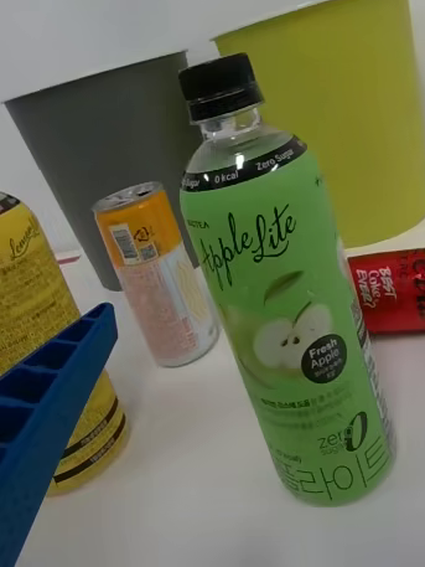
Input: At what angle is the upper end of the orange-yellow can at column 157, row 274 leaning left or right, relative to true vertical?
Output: 0°
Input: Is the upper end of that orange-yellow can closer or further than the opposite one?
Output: closer
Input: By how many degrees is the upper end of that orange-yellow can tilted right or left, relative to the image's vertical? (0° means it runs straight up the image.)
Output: left by 21°
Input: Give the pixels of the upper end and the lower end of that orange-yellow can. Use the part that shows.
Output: column 124, row 189 and column 190, row 361
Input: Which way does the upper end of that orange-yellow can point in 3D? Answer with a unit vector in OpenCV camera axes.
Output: (-0.32, -0.85, -0.42)
